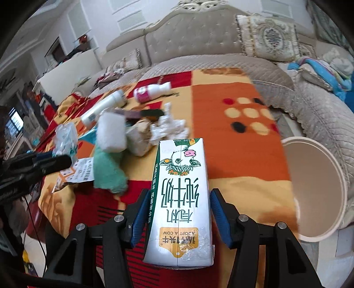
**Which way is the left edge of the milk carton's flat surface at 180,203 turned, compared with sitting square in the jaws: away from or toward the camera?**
Away from the camera.

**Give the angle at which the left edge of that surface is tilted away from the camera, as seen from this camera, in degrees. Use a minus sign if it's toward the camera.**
8

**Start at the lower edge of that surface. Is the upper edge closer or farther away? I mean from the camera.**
Farther away.

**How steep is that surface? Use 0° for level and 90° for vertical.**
6°.

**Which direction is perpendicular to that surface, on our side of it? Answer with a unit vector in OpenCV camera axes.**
[-0.15, -0.70, -0.70]

